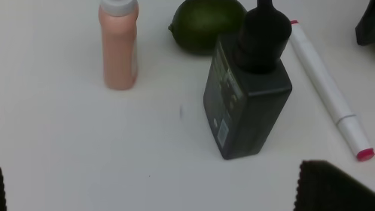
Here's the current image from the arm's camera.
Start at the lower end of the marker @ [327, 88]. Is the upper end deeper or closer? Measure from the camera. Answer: deeper
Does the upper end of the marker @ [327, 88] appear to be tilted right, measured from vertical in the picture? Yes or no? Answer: no
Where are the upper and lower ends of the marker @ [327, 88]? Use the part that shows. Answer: [289, 22] and [368, 159]
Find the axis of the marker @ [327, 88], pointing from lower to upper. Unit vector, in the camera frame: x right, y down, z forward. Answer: (-0.28, -0.83, 0.48)
